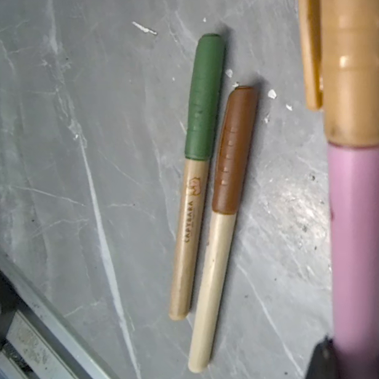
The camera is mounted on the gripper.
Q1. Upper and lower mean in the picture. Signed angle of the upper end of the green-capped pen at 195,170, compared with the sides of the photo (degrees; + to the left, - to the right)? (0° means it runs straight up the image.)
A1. -7

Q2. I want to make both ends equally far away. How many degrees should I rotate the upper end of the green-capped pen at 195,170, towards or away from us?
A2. turn it away from us by 15°

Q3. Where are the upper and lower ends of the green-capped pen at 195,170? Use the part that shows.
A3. 212,33 and 178,320

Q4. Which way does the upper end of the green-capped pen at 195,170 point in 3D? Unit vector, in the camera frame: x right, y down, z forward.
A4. (0.09, -0.96, -0.27)

